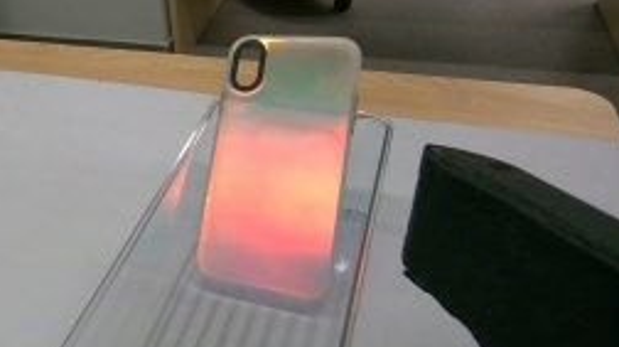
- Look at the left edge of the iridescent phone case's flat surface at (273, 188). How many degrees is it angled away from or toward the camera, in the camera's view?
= away from the camera by 7°
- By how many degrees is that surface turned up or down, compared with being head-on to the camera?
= up by 4°
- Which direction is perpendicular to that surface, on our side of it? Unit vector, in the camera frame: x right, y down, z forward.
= [-0.06, -0.09, -0.99]
